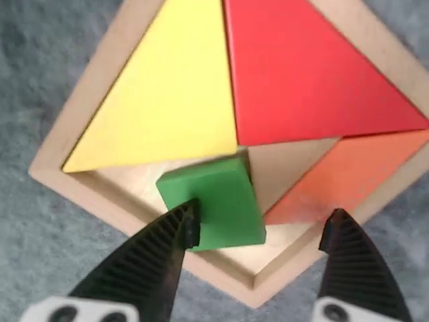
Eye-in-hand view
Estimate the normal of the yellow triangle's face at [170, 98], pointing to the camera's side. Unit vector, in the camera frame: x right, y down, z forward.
(-0.03, 0.41, -0.91)
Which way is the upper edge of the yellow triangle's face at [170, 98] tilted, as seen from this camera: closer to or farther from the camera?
Closer.
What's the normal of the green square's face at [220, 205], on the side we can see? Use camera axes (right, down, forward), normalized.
(-0.16, 0.48, -0.86)
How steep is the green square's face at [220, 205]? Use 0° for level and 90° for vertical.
9°.
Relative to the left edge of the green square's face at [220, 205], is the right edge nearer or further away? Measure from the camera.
Nearer.
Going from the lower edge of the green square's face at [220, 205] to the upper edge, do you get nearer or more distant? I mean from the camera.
Nearer.
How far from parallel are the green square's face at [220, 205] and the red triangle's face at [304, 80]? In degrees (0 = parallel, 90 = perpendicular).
10°.
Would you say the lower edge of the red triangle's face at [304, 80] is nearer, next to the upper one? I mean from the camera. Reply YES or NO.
NO
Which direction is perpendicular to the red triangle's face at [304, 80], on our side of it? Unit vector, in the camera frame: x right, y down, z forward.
(-0.01, 0.41, -0.91)
